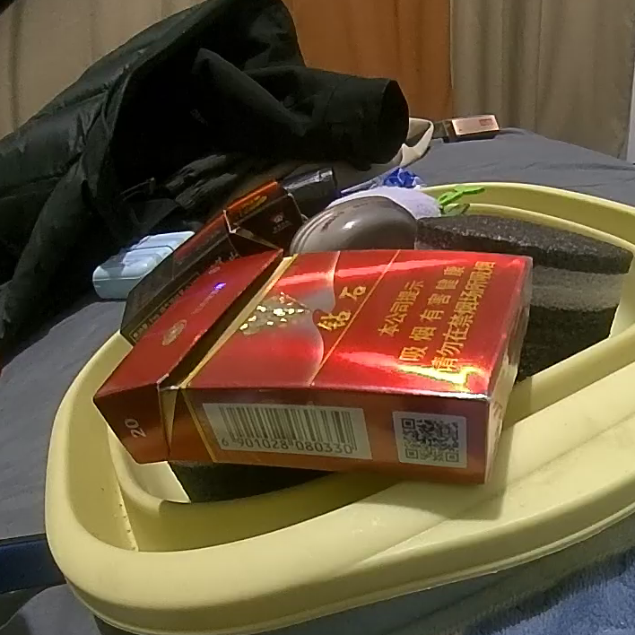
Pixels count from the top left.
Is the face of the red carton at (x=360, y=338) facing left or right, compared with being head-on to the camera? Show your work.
Normal (right, down, forward): [-0.19, -0.84, -0.50]
Result: Left
